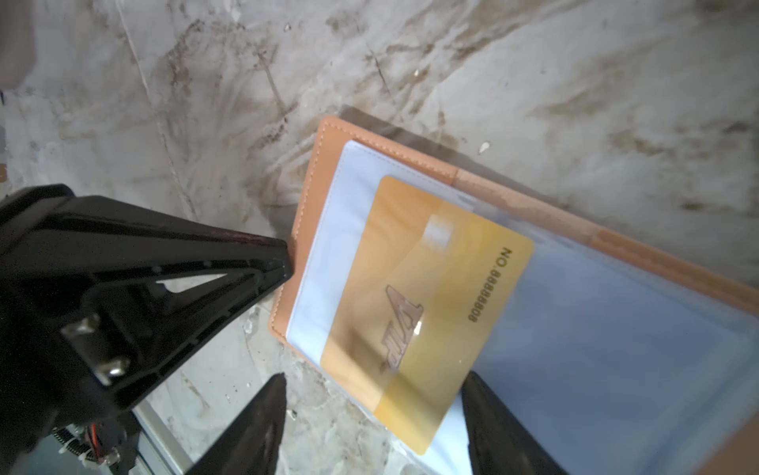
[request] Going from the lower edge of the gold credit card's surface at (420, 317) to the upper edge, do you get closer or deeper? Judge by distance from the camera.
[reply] closer
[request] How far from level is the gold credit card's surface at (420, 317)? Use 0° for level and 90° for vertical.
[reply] 3°
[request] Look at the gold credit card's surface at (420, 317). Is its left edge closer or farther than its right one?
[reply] farther
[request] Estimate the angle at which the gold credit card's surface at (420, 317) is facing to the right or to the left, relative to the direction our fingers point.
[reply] 30° left
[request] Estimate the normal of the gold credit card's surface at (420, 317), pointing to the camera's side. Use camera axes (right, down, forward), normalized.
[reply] x=-0.46, y=0.10, z=-0.88
